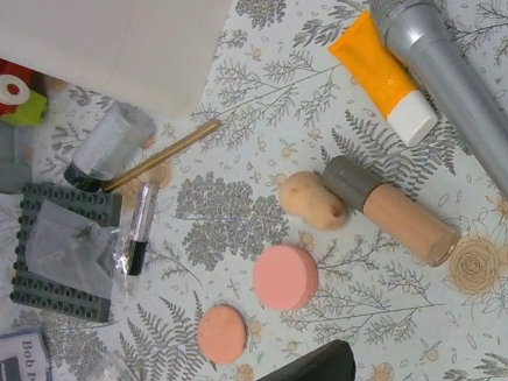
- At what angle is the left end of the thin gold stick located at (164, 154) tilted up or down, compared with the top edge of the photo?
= 31° down
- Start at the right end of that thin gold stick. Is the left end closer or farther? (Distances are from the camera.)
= Farther
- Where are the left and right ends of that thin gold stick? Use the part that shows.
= (104, 190) and (220, 121)
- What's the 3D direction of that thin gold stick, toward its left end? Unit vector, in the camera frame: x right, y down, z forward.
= x=-0.71, y=0.43, z=0.56
